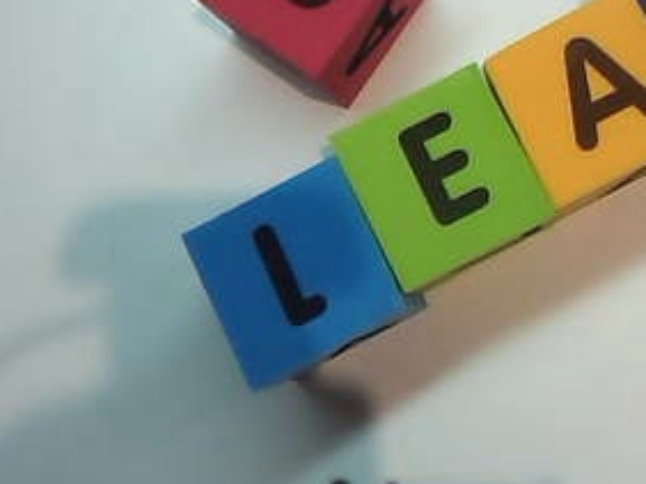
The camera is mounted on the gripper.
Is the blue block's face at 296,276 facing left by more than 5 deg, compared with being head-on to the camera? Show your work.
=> Normal (right, down, forward): (-0.21, -0.03, -0.98)
Result: yes
